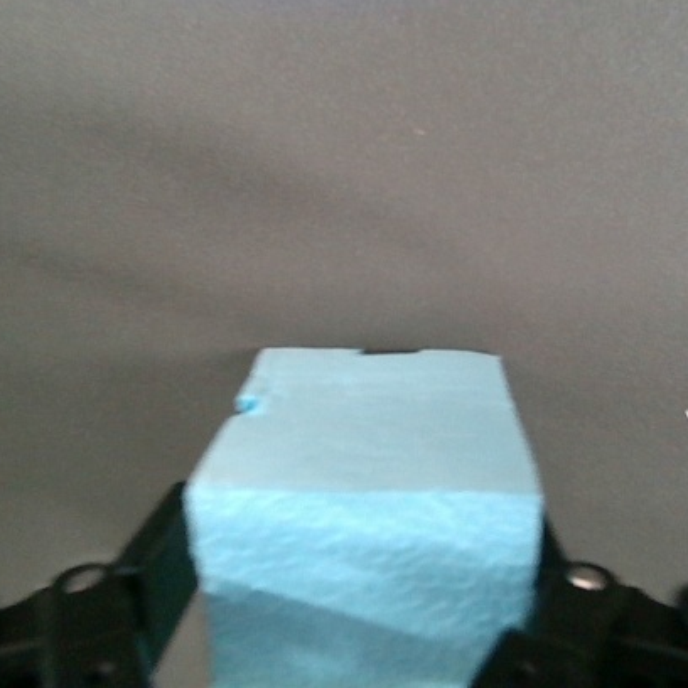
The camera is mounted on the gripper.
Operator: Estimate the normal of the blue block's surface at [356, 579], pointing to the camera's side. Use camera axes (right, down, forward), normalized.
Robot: (-0.07, 0.37, -0.93)
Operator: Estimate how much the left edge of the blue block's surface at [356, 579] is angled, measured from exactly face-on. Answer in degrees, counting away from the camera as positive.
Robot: 4
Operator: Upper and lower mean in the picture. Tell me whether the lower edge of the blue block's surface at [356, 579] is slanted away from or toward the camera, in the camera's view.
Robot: away
